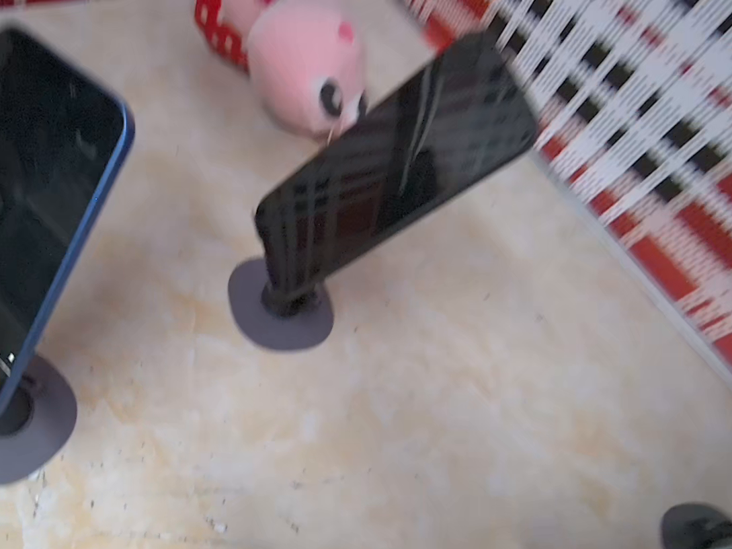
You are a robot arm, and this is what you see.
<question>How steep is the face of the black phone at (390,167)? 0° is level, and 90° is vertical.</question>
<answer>51 deg</answer>
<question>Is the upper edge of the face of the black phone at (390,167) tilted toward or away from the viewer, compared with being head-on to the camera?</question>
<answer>Away</answer>
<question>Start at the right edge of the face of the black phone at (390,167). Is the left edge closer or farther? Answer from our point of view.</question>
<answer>Farther</answer>
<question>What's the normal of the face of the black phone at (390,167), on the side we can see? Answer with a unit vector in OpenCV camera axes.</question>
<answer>x=-0.39, y=-0.31, z=-0.87</answer>
